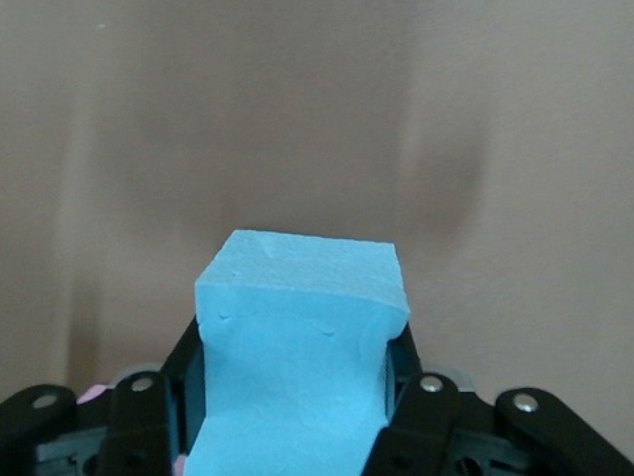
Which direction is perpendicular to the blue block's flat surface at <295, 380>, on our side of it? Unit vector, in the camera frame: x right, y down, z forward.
x=-0.04, y=0.29, z=-0.96
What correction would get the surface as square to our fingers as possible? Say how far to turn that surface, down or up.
turn it up by 4°
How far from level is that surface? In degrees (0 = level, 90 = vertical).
5°
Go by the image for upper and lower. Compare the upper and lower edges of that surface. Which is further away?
lower
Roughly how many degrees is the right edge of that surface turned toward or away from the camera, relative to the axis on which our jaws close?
toward by 1°
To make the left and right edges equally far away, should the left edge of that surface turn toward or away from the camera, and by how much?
turn it toward the camera by 5°
